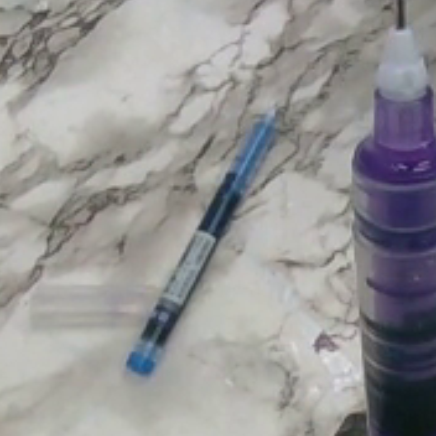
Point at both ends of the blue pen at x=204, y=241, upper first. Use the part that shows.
x=273, y=112 and x=135, y=372
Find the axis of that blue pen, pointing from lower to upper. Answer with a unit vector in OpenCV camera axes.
x=0.43, y=-0.82, z=0.36
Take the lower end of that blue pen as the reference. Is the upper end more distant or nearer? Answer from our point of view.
more distant
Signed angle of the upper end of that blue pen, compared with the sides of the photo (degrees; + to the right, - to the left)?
28
